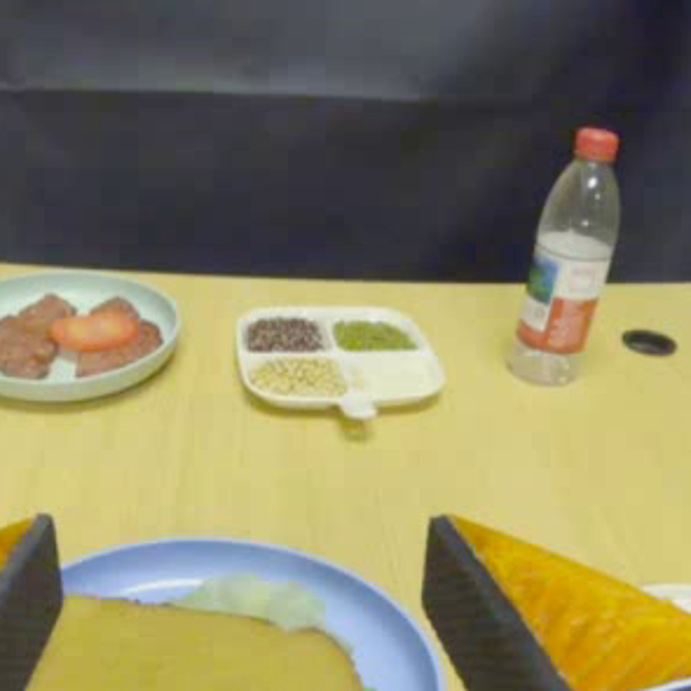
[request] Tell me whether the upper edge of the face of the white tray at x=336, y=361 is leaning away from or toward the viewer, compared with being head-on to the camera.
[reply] Away from the viewer.
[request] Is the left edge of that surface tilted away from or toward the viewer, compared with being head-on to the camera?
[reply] Toward the viewer.
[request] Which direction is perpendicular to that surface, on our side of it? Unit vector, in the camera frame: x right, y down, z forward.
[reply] (0.11, -0.86, -0.50)
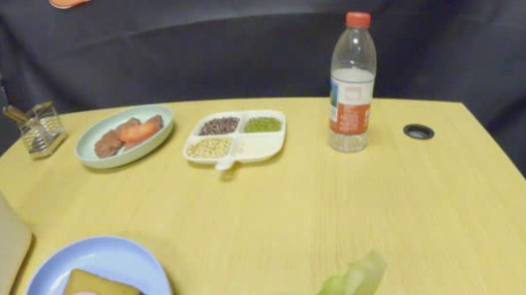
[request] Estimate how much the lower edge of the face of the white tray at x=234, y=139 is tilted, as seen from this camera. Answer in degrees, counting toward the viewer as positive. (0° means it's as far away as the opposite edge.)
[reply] 59
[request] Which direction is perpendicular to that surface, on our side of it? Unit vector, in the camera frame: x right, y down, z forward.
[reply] (-0.10, -0.83, -0.54)
